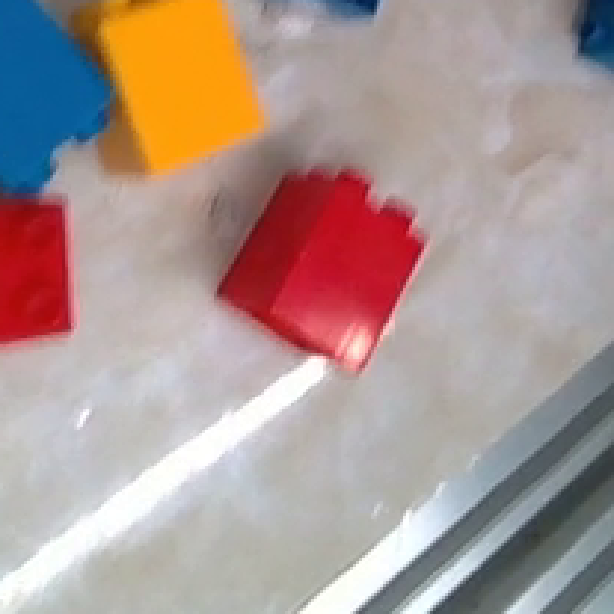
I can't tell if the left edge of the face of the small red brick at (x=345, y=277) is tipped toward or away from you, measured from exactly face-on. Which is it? Toward me
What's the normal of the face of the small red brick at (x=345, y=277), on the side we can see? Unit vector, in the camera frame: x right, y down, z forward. x=0.46, y=0.11, z=-0.88
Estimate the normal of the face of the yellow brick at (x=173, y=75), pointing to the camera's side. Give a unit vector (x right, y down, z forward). x=0.46, y=0.13, z=-0.88
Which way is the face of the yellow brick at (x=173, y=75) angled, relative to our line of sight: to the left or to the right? To the right
